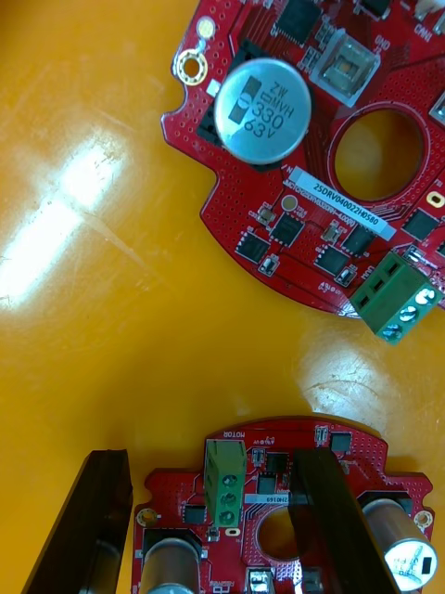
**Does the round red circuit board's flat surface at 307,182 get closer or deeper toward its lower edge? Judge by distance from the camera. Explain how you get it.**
Normal (right, down, forward): [-0.01, 0.46, -0.89]
Result: Deeper.

